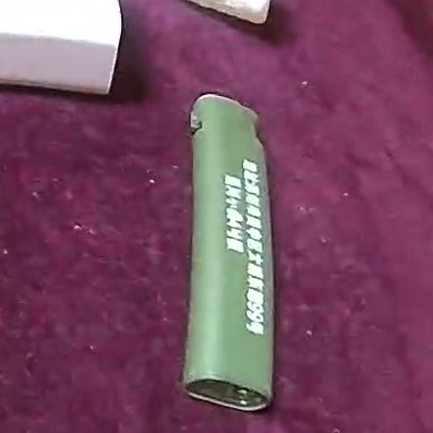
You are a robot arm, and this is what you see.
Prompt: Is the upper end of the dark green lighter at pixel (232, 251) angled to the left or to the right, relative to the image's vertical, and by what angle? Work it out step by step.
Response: Ends: upper (219, 93); lower (228, 410)
Result: 2 degrees left

